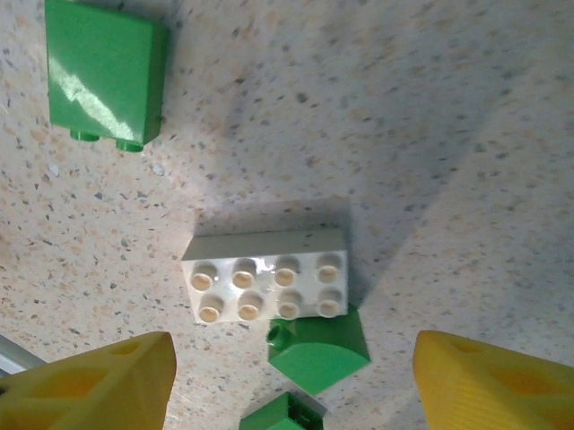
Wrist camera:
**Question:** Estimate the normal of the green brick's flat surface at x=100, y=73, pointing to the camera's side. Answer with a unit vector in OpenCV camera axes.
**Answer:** [0.01, 0.41, -0.91]

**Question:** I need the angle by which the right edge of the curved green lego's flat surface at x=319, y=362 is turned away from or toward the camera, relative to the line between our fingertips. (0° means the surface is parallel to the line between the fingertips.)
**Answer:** away by 1 deg

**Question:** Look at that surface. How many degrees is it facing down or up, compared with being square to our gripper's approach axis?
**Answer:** up by 2 deg

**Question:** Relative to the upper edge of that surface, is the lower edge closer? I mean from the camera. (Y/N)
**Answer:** N

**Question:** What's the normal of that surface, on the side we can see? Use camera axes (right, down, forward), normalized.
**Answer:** [0.01, 0.40, -0.91]

